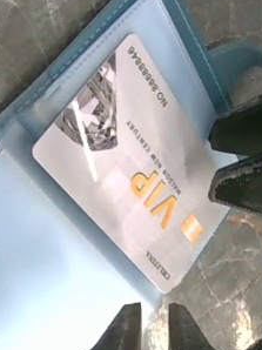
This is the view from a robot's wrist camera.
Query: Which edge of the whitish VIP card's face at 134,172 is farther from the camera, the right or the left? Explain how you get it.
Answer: Normal (right, down, forward): (0.63, 0.16, -0.76)
Result: Right
